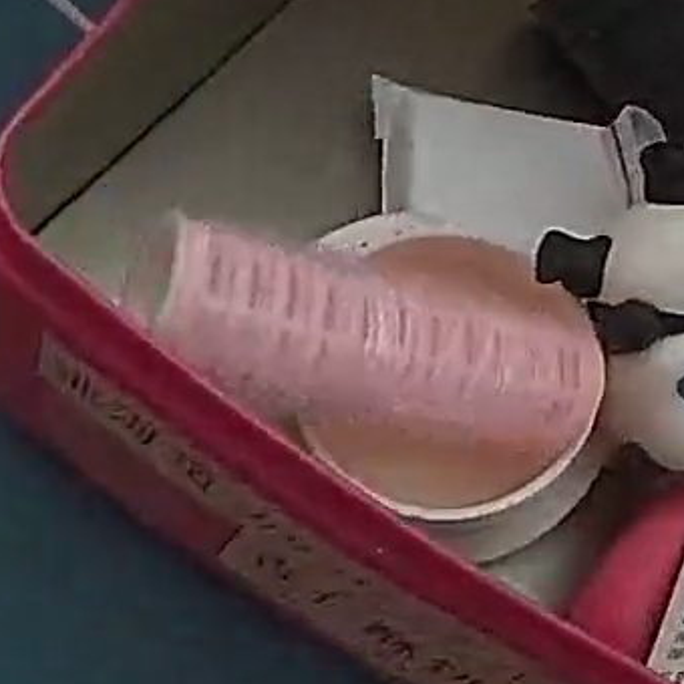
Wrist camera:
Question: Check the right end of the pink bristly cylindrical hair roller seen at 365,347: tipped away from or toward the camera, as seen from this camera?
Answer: away

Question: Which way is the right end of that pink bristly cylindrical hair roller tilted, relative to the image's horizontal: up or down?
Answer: down

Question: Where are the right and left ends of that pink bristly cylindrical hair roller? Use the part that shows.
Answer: 601,397 and 134,281

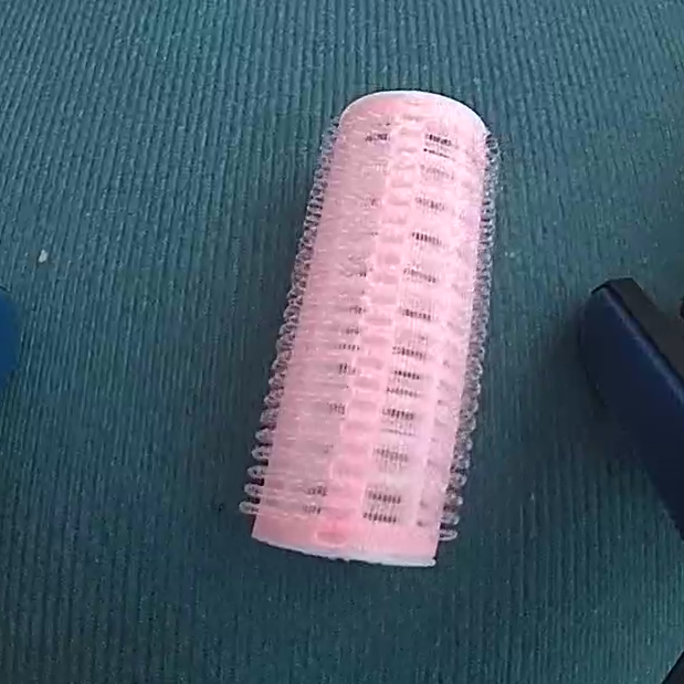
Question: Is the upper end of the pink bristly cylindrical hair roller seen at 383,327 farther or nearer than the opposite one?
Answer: farther

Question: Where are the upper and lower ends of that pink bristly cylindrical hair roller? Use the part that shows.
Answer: 420,92 and 336,558

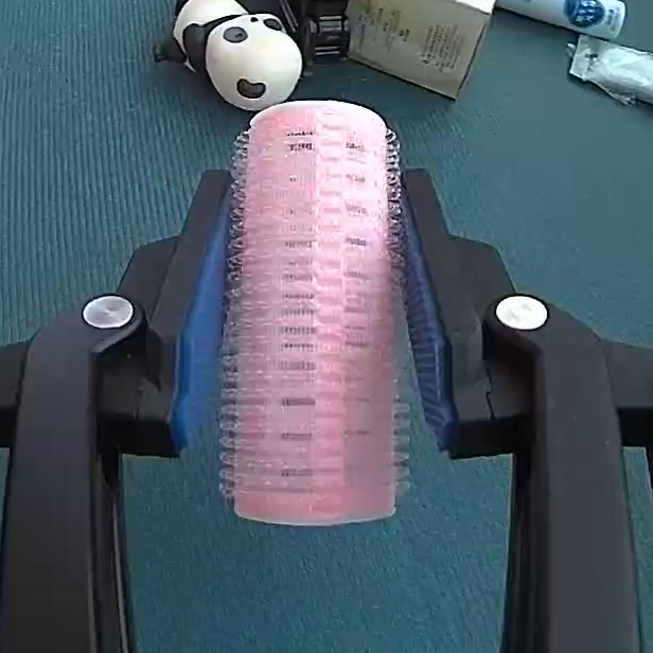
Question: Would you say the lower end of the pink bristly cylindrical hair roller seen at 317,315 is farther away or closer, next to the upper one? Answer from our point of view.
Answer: closer

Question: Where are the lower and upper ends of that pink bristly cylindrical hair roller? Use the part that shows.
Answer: 303,526 and 329,101

